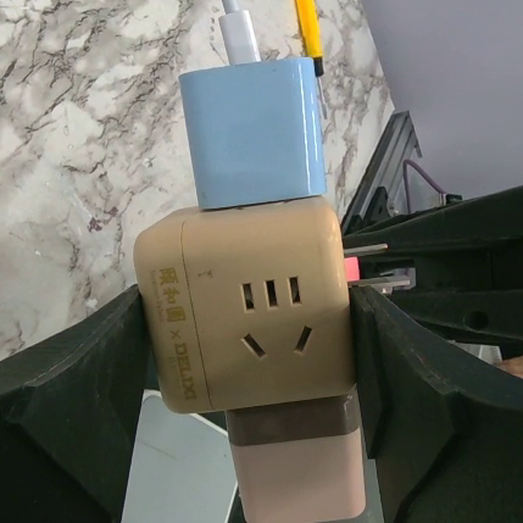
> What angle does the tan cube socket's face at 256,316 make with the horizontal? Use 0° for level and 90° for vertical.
58°.
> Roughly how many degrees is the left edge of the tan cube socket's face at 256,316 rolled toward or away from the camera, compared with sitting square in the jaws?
1° toward.
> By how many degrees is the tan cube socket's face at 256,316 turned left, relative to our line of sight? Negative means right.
2
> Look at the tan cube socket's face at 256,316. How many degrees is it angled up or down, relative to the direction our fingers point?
40° up.
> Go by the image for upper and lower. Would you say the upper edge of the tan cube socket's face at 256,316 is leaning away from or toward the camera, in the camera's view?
Toward.
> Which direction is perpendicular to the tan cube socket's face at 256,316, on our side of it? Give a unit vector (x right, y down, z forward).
[-0.02, 0.23, -0.97]
